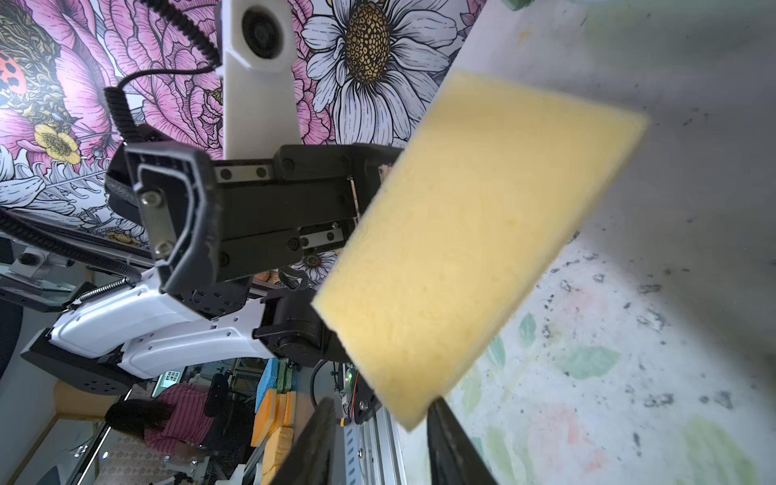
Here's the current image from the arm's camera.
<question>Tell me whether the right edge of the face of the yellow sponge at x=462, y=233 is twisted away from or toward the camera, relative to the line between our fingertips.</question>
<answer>Toward the camera.</answer>
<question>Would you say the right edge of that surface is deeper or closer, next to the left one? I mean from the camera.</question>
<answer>Closer.</answer>
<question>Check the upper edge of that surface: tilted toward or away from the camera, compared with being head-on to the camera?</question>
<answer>Away from the camera.</answer>
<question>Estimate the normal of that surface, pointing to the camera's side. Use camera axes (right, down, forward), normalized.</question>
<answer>(-0.48, -0.27, -0.83)</answer>
